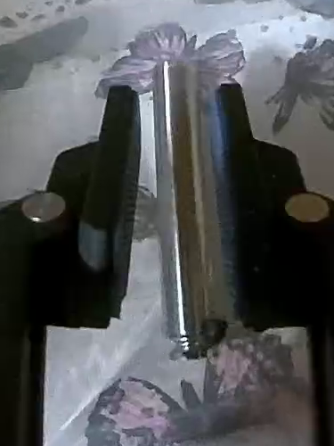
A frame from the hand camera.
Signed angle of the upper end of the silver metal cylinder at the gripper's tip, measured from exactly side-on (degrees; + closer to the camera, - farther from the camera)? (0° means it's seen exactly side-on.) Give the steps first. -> Ends: upper [178, 61]; lower [199, 357]
Axis, lower to upper (right, down, forward): [-0.04, -0.94, 0.33]
Result: -22
